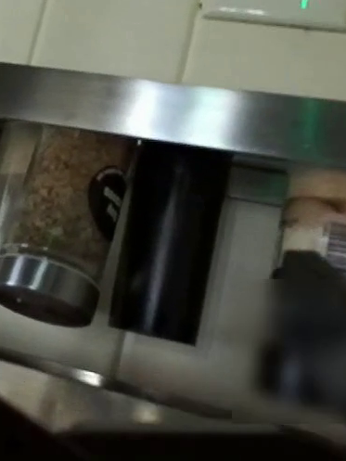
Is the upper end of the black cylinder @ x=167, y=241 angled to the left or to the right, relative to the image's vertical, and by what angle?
right by 9 degrees
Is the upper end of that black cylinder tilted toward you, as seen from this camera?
nope
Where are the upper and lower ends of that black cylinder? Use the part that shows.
x=182, y=146 and x=152, y=337
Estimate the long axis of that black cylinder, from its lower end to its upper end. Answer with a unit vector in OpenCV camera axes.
[0.15, -0.98, 0.15]
